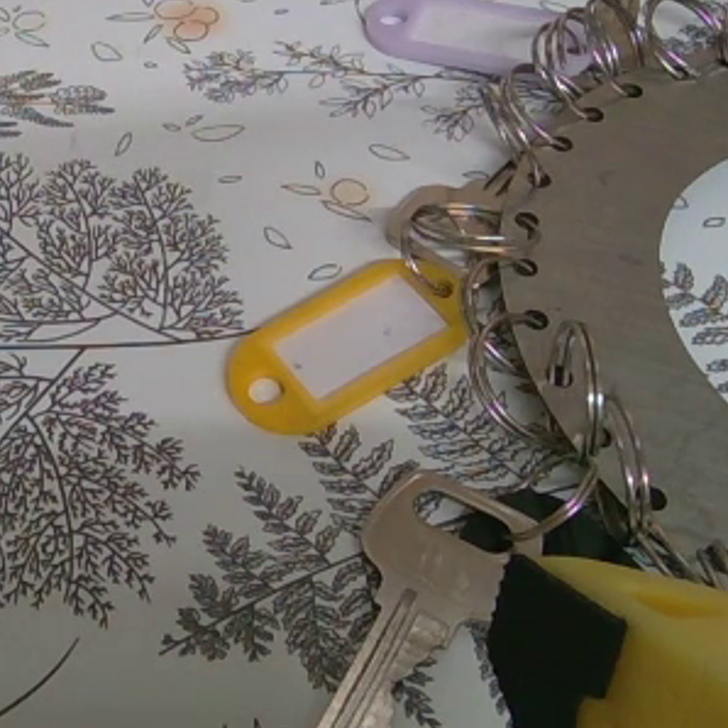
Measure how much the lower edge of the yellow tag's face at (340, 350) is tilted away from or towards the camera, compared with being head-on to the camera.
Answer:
towards by 32 deg
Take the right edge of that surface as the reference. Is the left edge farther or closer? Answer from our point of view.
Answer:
closer
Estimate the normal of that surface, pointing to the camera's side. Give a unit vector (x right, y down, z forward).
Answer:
(0.15, -0.51, -0.85)
